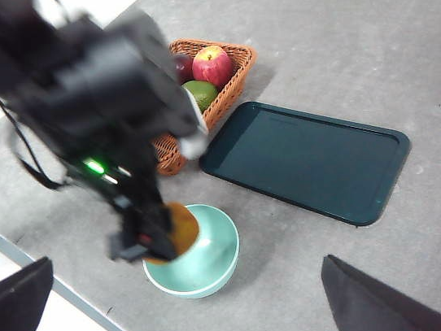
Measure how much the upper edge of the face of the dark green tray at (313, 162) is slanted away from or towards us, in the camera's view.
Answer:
away from us by 40 degrees
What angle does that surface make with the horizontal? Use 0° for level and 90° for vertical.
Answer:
0 degrees
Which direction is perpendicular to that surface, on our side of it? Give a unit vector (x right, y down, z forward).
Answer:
(-0.20, -0.63, -0.75)
